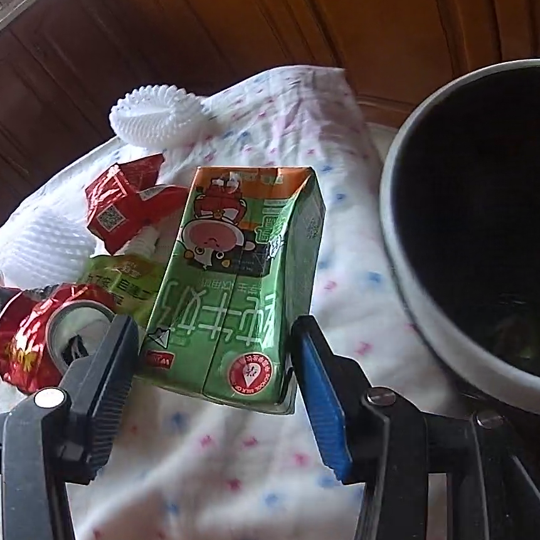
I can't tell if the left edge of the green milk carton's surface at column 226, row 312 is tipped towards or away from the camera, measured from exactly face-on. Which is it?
away

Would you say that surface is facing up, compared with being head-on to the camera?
yes

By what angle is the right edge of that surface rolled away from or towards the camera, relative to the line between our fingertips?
towards by 14 degrees

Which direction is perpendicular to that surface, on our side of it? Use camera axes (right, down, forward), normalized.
x=-0.12, y=-0.49, z=-0.86

